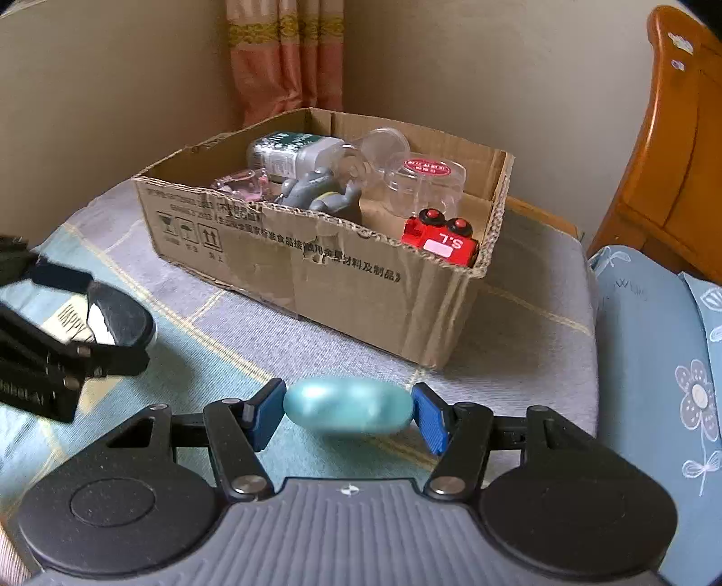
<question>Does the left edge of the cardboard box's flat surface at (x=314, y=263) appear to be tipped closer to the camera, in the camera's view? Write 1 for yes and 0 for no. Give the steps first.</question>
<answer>Normal (right, down, forward): (-0.42, 0.59, -0.69)
Result: 0</answer>
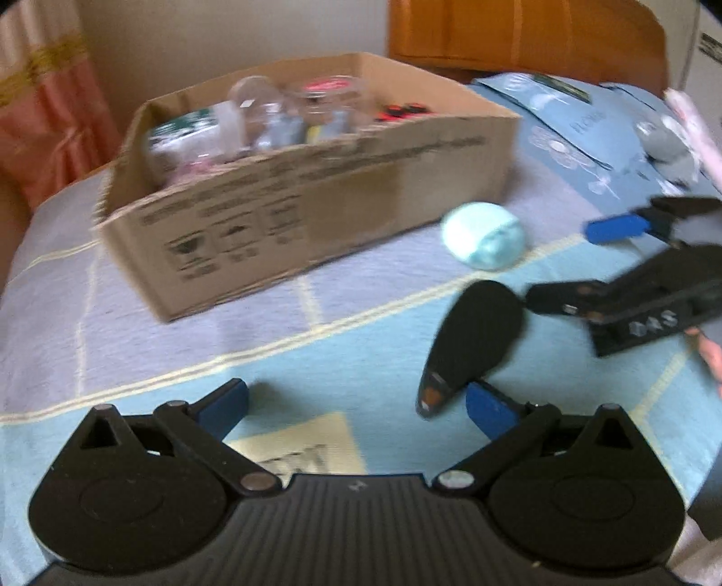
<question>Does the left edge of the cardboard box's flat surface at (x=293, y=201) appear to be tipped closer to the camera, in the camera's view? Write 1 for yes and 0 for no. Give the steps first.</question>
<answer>Normal (right, down, forward): (0.45, 0.69, -0.57)
Result: 1</answer>
